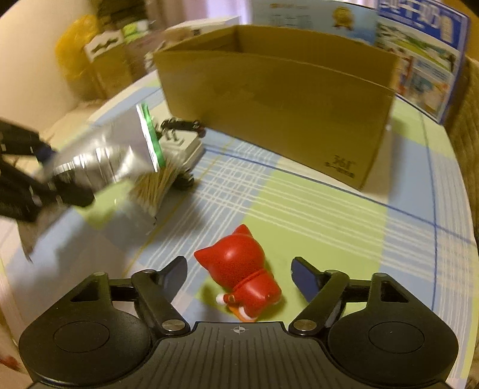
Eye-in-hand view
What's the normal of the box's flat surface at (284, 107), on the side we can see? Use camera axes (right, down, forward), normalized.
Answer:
x=-0.57, y=0.68, z=-0.46
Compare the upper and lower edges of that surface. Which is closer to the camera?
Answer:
the upper edge
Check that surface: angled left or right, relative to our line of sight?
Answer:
left
